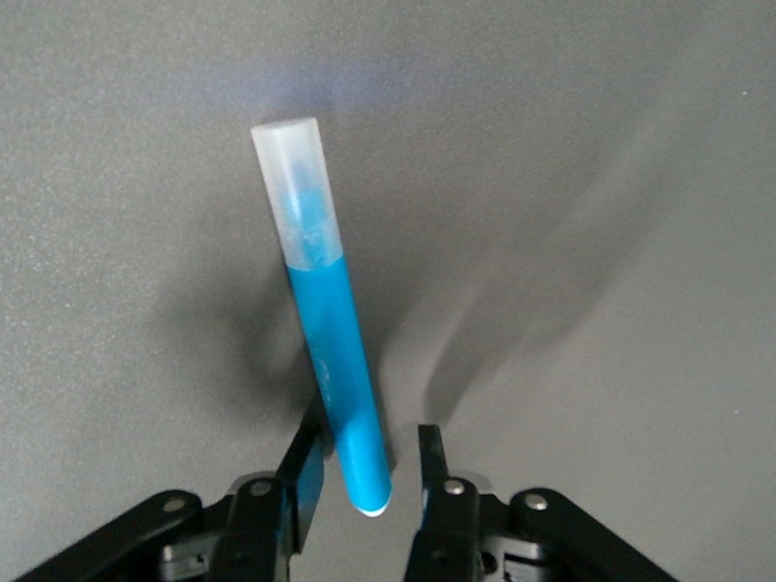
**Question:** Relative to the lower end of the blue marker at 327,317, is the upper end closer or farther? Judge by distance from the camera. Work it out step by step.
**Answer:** Ends: upper 279,122; lower 378,515
Axis, lower to upper (right, down, forward): [-0.15, -0.88, -0.45]
Result: Closer.

